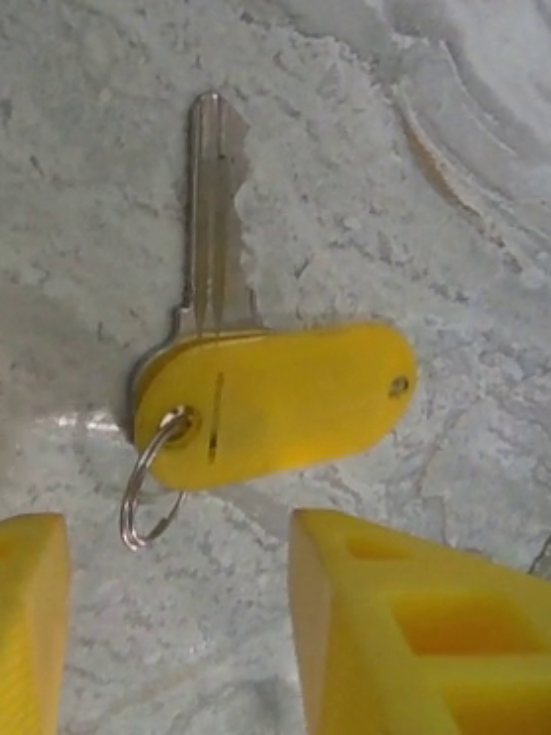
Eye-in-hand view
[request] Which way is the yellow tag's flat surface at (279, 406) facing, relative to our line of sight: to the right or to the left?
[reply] to the right
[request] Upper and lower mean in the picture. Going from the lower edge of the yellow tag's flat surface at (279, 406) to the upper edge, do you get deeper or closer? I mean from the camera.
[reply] closer
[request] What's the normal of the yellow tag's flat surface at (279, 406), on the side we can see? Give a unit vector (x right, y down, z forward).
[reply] [0.53, 0.35, -0.77]
